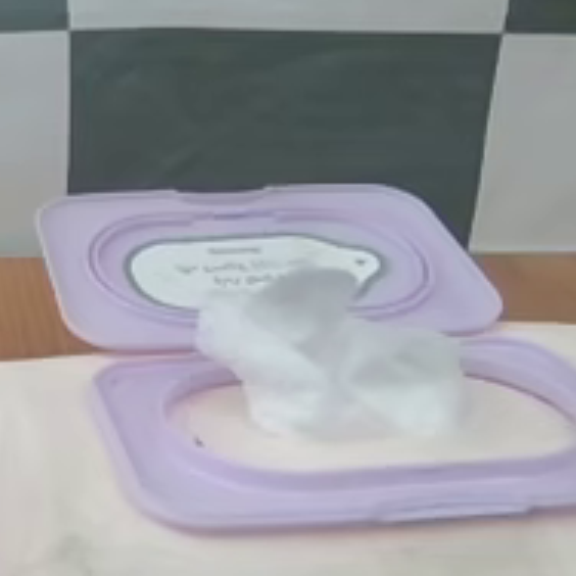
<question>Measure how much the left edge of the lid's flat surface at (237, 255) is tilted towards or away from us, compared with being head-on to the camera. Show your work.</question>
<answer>Normal (right, down, forward): x=0.09, y=-0.83, z=-0.56
Result: 7° towards</answer>
